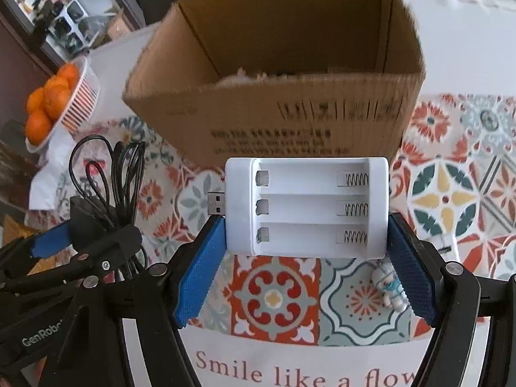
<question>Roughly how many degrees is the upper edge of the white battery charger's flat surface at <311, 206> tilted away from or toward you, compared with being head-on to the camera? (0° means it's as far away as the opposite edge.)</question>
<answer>7 degrees toward me</answer>
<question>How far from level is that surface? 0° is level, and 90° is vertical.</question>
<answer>21 degrees</answer>
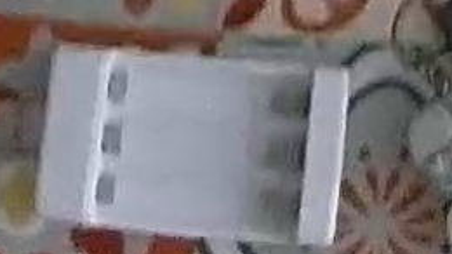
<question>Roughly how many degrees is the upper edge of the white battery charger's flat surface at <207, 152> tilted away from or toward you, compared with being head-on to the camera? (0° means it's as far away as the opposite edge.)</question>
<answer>3 degrees toward me</answer>
